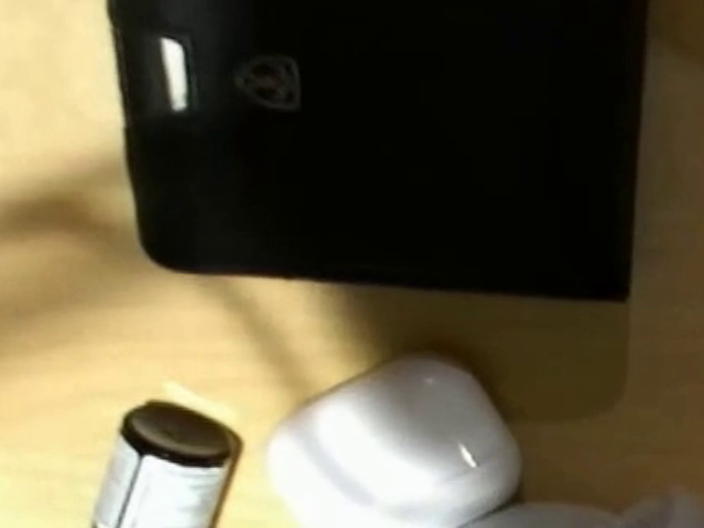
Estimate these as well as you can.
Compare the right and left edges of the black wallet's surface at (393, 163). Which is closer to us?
The right edge
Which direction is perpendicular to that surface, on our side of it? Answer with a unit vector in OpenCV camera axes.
x=-0.21, y=0.17, z=-0.96
